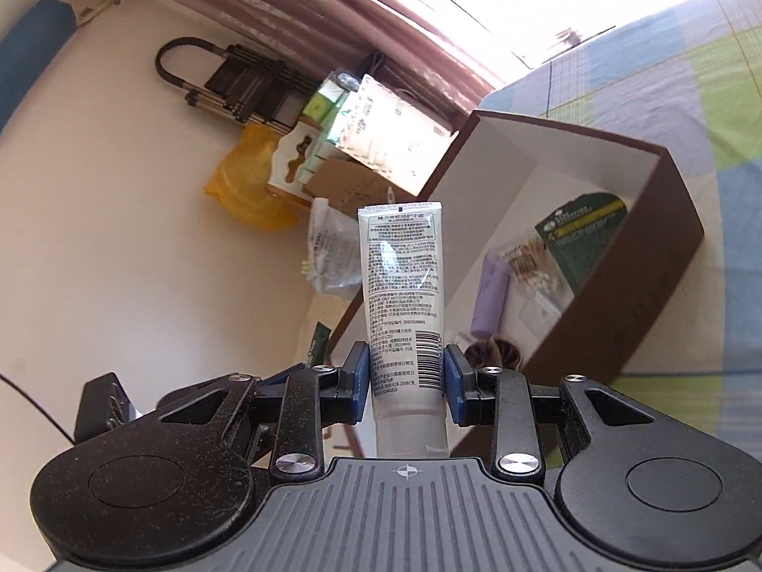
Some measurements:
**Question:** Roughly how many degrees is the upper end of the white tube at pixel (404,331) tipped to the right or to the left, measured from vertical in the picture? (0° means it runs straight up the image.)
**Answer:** Left by 3 deg.

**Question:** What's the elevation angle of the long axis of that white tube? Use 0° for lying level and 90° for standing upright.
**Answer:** 17 deg.

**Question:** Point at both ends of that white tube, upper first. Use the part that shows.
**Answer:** (397,203) and (411,458)

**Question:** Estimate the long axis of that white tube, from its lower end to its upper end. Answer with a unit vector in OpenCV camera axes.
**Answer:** (-0.04, -0.98, 0.18)

